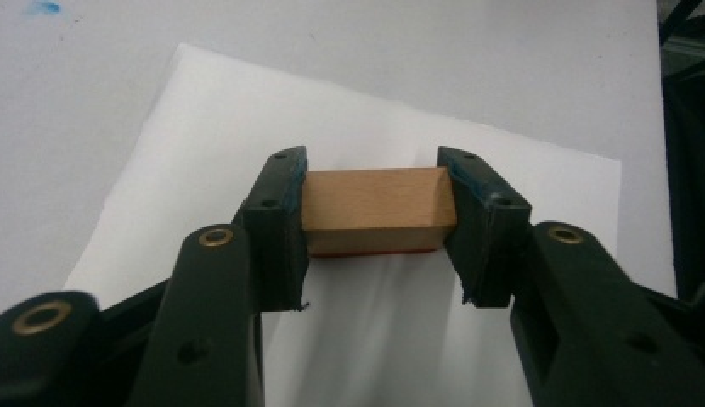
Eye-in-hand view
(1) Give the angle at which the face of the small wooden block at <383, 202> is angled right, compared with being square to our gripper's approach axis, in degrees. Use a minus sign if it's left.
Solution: 5
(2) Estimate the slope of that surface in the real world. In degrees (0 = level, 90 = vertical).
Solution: 6°.
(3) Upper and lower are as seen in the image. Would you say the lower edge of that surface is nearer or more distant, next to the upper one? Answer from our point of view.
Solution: Nearer.
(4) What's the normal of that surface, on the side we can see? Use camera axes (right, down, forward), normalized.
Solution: [0.07, -0.45, -0.89]
